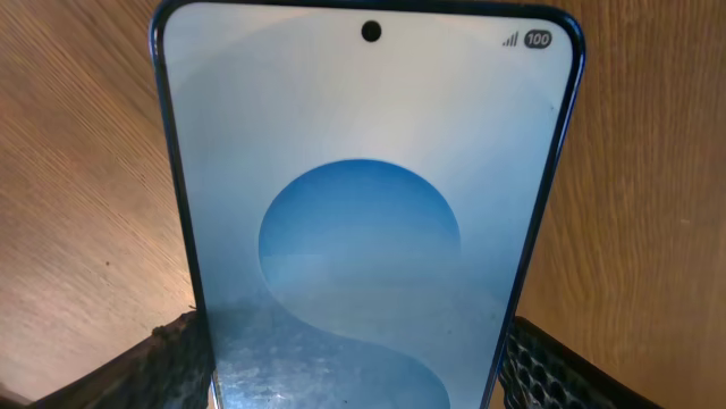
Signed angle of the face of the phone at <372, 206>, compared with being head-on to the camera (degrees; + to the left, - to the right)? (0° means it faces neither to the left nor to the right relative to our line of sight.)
-1
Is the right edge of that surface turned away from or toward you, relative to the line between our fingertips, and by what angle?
0 degrees
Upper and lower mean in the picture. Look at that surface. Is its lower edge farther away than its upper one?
yes
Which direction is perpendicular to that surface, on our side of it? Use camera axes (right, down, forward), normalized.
[0.00, 0.40, -0.92]
